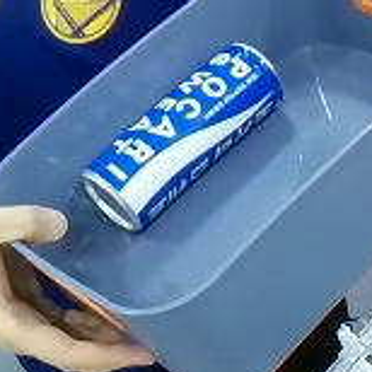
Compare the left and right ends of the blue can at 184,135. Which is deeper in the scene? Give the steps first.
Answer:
Ends: left 100,209; right 271,64
Axis, right to left (right, down, forward): x=-0.70, y=0.64, z=-0.32
Result: the right end
